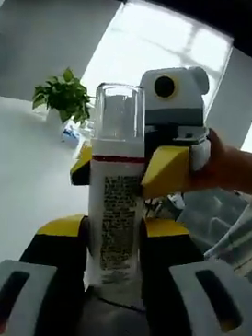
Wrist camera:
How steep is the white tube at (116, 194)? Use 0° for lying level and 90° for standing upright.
58 degrees
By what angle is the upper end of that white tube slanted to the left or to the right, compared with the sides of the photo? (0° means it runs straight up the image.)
2 degrees to the right
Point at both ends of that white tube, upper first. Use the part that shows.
(119, 84) and (110, 302)
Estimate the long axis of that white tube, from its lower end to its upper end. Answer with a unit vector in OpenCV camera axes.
(0.03, -1.00, 0.05)
